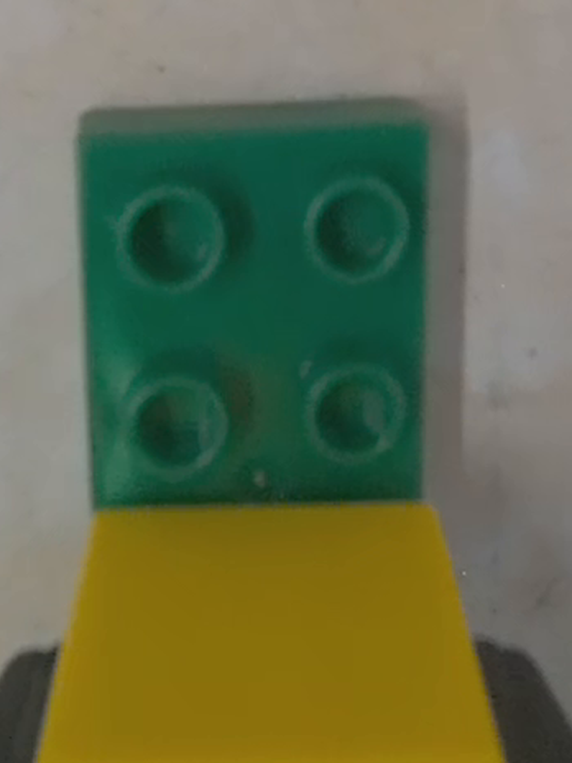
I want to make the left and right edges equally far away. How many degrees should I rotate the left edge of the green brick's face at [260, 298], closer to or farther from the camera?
turn it 2° farther from the camera
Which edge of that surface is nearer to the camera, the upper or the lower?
the upper edge
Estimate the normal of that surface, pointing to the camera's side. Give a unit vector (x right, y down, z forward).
(0.06, 0.40, -0.91)
